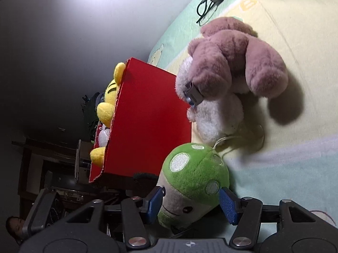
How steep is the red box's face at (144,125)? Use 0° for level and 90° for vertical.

89 degrees

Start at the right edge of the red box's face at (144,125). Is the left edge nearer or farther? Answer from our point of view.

nearer

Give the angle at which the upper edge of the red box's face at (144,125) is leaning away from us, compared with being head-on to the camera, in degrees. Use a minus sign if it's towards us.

21

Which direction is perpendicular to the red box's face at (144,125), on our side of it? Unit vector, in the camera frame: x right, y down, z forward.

(0.50, -0.32, -0.80)

